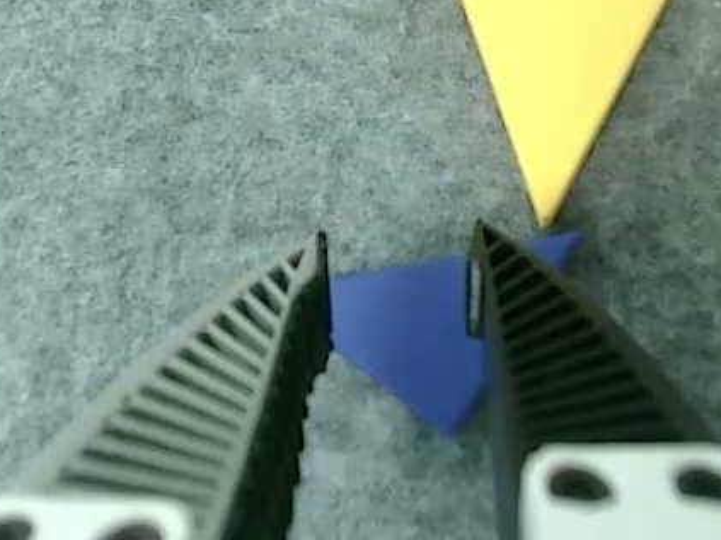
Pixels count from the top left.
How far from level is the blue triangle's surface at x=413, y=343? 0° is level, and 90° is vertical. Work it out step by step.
Normal (right, down, forward): [-0.20, -0.17, -0.97]
Up: [-0.20, -0.14, -0.97]
Result: 2 degrees.
